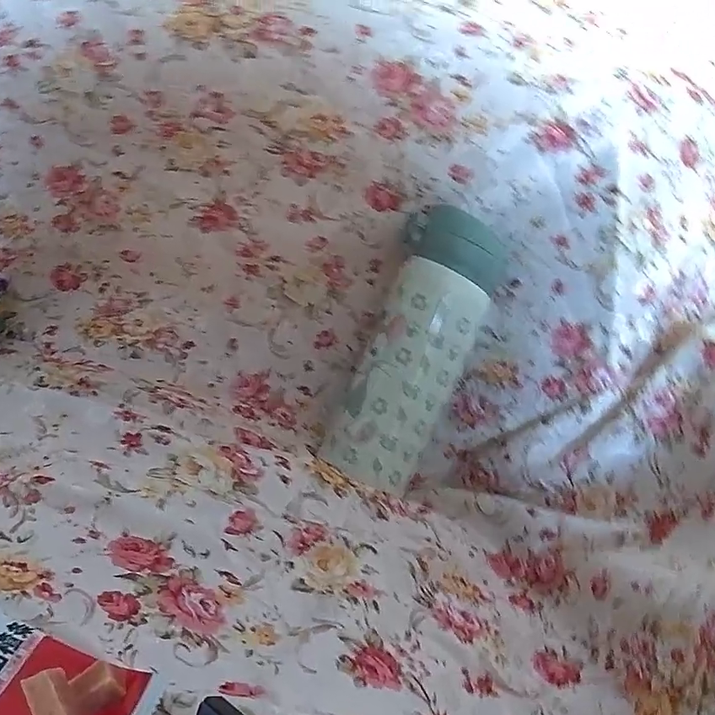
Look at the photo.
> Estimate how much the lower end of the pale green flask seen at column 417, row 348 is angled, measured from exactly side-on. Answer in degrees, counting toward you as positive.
5
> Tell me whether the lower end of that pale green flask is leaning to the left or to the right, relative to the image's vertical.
To the left.
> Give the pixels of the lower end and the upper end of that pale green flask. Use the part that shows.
column 356, row 480 and column 467, row 214
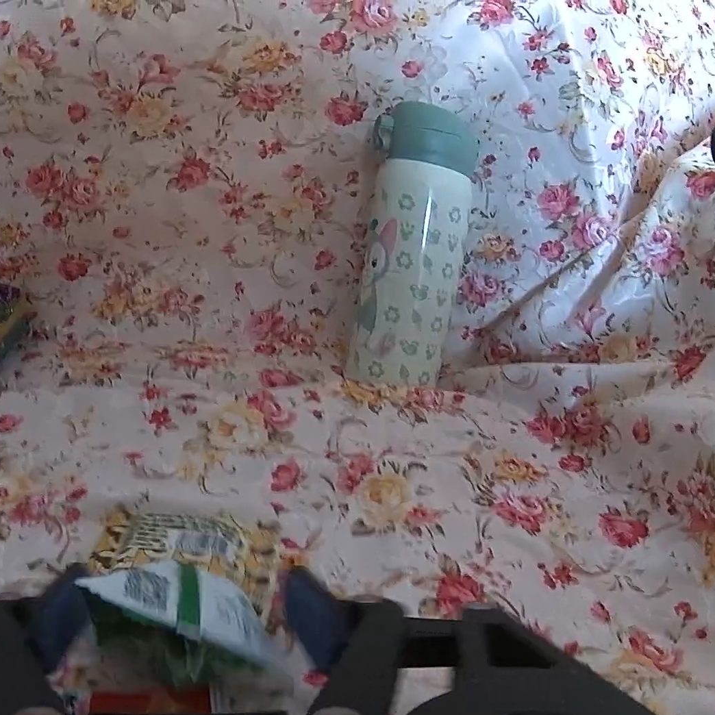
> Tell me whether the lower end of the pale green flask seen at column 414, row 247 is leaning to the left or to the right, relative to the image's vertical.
To the left.
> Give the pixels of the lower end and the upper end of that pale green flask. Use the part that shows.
column 384, row 390 and column 433, row 104
